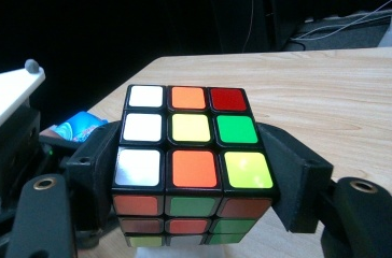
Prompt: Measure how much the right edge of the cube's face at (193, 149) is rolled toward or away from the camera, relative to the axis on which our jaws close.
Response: 3 degrees away

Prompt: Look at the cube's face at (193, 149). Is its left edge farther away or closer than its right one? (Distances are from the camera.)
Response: Closer

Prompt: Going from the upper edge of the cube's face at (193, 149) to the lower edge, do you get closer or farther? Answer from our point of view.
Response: Closer

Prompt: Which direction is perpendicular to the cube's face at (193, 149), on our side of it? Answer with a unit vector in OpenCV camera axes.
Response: x=0.17, y=-0.64, z=-0.75

